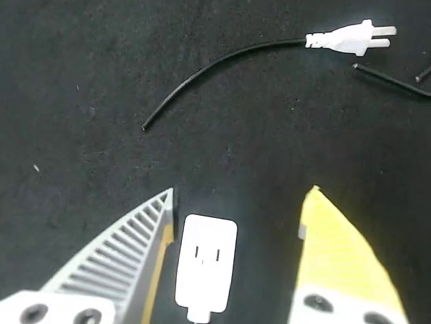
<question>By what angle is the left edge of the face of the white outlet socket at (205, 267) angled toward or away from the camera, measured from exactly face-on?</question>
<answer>2° toward</answer>
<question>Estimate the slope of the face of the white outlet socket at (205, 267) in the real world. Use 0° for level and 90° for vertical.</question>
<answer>2°</answer>
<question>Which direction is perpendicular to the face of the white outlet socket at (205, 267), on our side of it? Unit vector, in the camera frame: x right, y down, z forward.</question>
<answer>[0.07, -0.19, -0.98]</answer>
